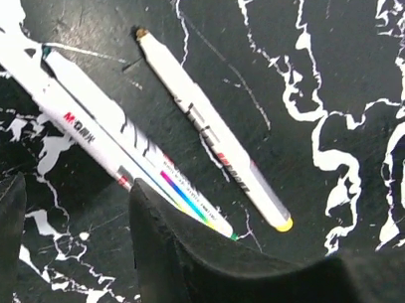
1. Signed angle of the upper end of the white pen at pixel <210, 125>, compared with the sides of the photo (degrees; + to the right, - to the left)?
-36
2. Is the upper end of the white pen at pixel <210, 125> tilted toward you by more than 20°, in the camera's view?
yes
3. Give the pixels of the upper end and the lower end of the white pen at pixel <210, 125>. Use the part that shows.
<138, 29> and <287, 230>
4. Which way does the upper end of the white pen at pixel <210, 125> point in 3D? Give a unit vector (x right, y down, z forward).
(-0.46, -0.62, -0.64)
